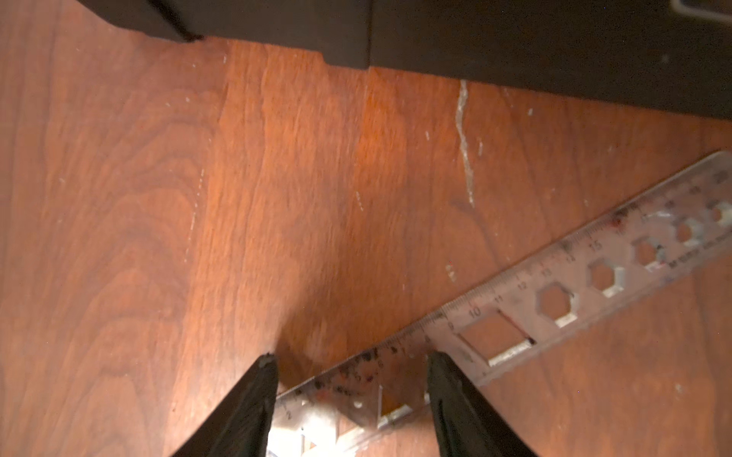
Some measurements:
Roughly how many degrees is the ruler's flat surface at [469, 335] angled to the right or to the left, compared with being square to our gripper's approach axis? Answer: Left by 1°
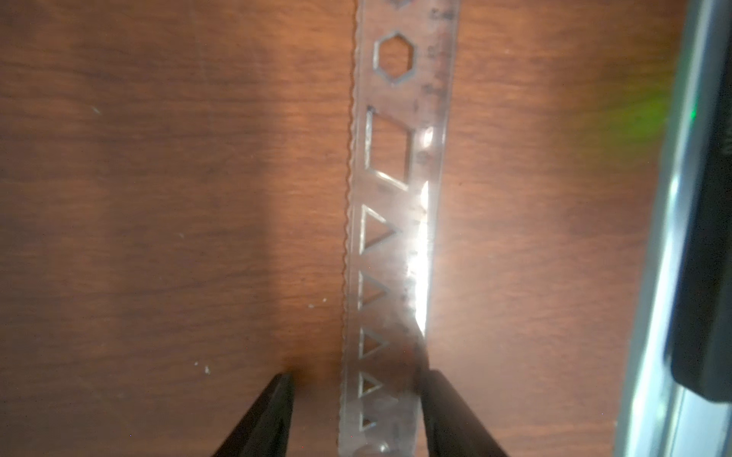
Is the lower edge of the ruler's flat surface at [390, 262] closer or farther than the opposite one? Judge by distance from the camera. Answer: Farther
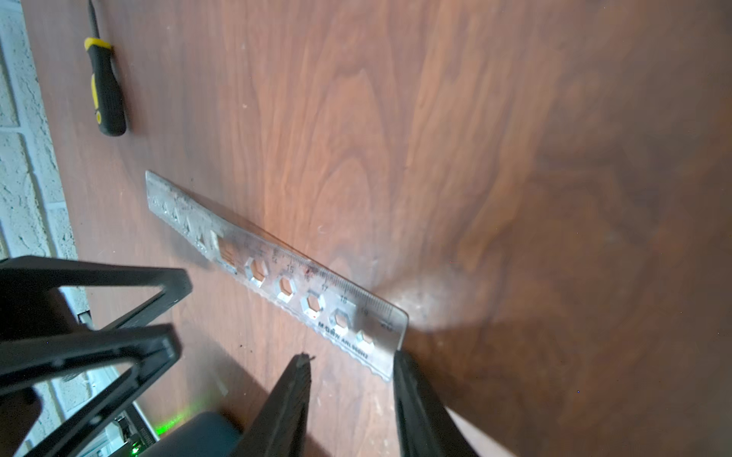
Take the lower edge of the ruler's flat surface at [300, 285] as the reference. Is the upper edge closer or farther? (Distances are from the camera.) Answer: Closer
